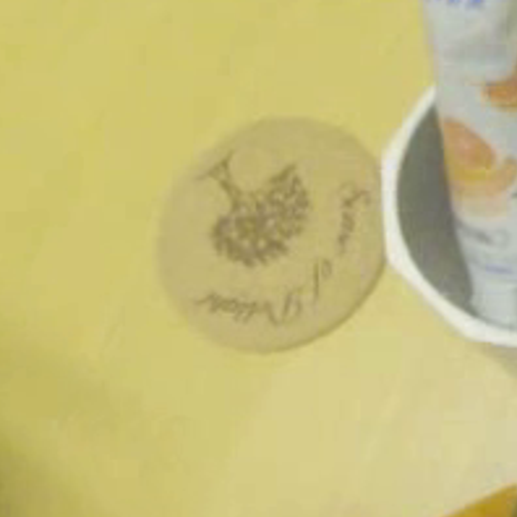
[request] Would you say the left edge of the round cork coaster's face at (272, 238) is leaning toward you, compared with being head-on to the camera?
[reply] nope
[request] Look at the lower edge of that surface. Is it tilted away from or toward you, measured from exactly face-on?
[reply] toward me
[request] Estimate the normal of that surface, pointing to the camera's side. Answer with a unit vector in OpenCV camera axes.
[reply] x=-0.46, y=-0.32, z=-0.83
